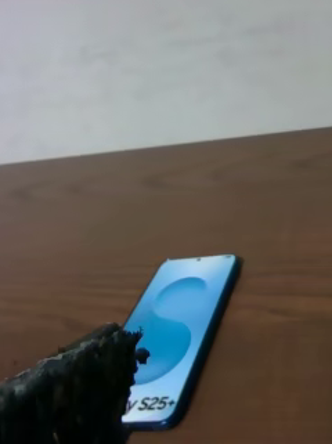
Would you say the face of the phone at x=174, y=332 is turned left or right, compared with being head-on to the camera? left
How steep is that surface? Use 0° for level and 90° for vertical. 1°
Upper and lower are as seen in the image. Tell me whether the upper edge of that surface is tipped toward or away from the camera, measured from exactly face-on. away
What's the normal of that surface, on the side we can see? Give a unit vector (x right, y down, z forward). (-0.37, -0.80, -0.48)
